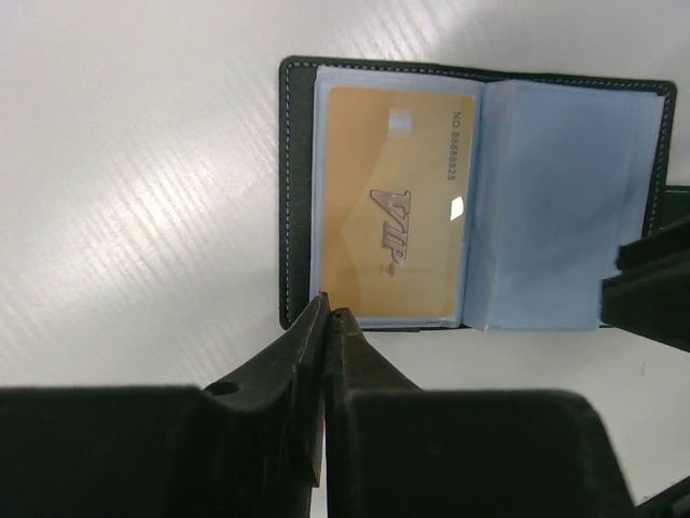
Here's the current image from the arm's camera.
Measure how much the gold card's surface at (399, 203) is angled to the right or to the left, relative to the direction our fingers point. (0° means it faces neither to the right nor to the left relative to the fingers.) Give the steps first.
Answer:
Normal (right, down, forward): (0.10, 0.18, -0.98)
Fingers: (0.00, -0.76, 0.65)
Result: To the right by 8°
